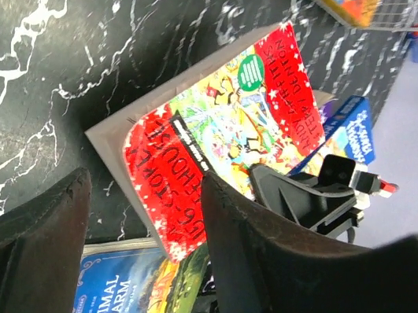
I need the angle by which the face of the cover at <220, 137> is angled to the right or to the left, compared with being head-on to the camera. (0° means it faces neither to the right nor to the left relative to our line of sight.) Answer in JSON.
{"direction": "right", "degrees": 41}

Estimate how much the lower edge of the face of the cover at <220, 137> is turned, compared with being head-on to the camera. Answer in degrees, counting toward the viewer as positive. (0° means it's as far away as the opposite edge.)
-14

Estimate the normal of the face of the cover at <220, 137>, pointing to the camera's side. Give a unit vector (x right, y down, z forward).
x=0.61, y=0.23, z=-0.76

